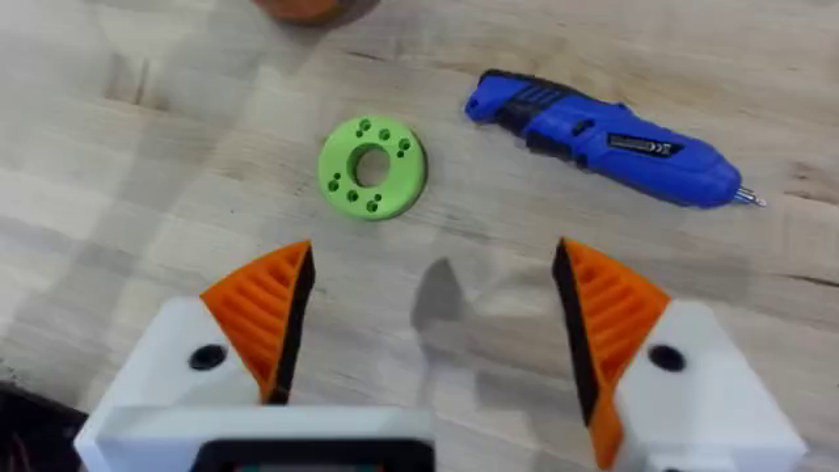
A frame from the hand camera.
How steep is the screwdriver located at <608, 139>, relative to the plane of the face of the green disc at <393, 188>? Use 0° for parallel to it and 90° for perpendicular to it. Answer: 3 degrees
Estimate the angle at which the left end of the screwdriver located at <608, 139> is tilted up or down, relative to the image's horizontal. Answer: 23 degrees up
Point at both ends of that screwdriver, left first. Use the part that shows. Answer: <474, 82> and <764, 206>
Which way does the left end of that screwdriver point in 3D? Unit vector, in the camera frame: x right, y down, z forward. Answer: (-0.86, -0.46, 0.24)
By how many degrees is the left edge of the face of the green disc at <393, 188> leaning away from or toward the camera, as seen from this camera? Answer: 14 degrees away
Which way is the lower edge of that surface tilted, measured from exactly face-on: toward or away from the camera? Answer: toward
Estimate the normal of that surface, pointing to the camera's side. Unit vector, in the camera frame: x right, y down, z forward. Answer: (-0.19, -0.08, -0.98)
